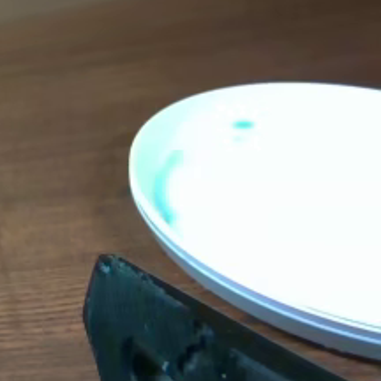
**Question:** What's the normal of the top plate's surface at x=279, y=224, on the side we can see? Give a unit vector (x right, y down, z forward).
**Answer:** (0.08, -0.78, -0.62)

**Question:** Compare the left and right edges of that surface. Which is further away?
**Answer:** The right edge

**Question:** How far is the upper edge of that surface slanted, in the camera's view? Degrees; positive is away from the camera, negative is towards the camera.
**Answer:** 50

